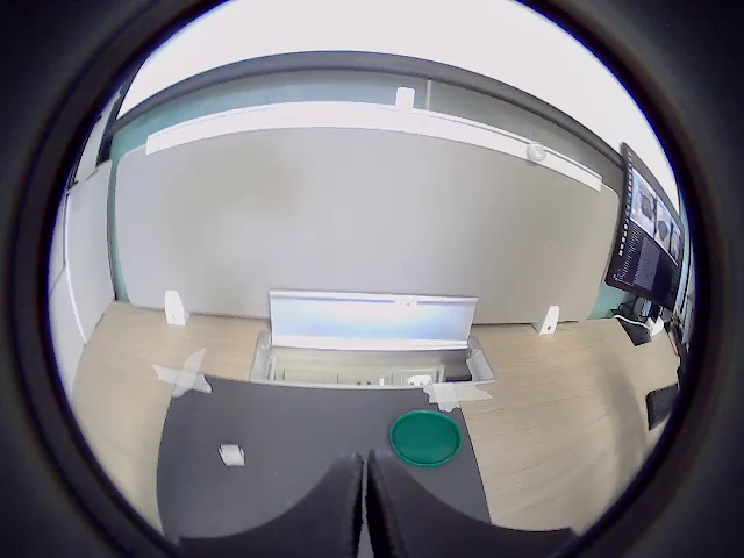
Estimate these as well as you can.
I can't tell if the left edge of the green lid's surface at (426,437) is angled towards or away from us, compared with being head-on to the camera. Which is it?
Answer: Towards
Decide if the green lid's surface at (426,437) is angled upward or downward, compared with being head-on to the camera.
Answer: Up
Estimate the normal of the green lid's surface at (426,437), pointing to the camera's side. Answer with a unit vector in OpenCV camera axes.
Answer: (0.07, -0.86, -0.50)
